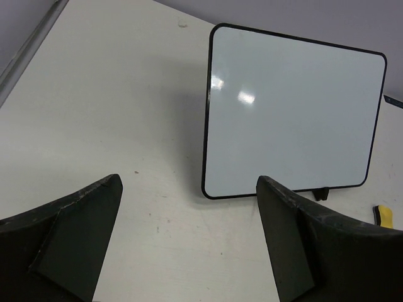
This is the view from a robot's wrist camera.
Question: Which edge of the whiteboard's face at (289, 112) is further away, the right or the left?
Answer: right

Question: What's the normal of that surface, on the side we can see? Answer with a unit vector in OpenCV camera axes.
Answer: x=0.34, y=0.19, z=-0.92

